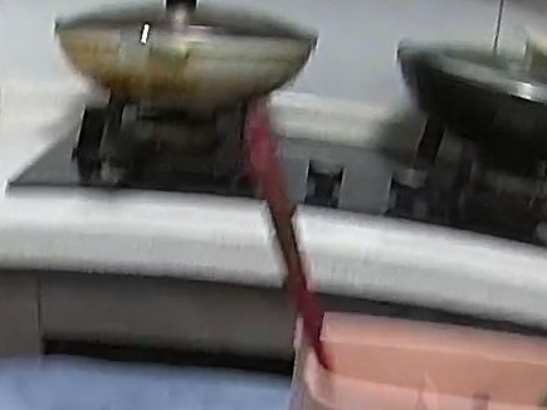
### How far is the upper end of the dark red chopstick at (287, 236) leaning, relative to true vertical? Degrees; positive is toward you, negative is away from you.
-9

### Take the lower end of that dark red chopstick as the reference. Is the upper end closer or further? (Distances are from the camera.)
closer

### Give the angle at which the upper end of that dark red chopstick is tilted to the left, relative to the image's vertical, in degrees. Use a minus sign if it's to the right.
16

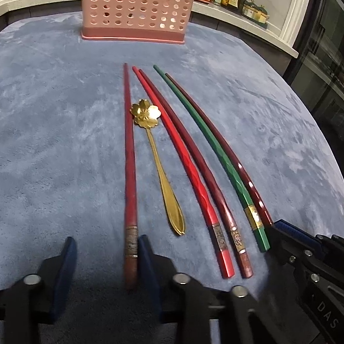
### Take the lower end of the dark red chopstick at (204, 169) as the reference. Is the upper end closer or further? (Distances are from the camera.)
further

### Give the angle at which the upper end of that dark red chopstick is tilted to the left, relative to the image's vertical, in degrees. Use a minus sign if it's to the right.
28

